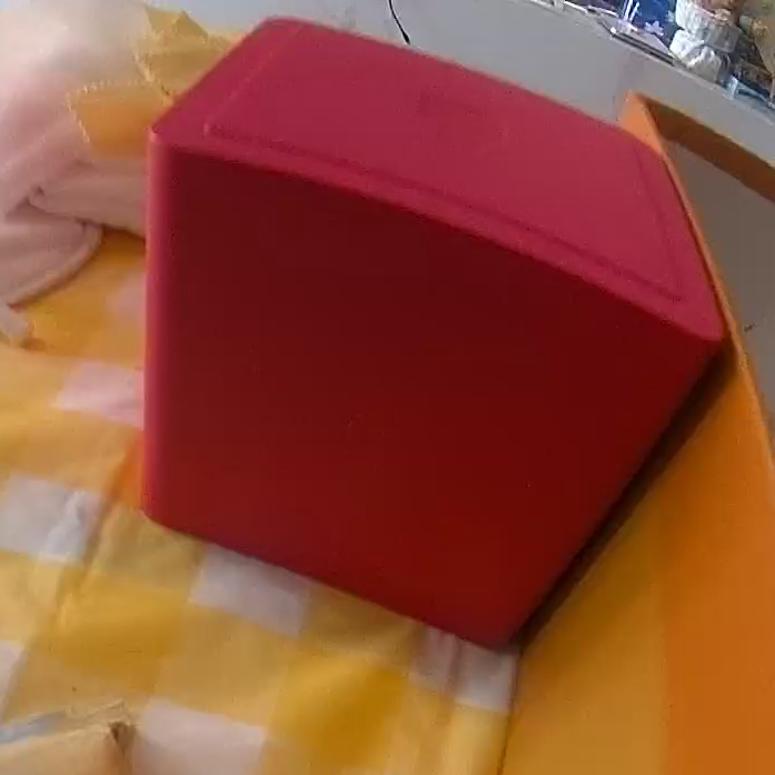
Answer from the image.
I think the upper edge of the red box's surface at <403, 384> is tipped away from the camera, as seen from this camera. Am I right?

No

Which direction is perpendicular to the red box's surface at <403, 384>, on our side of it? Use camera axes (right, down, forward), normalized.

(-0.17, 0.59, -0.79)

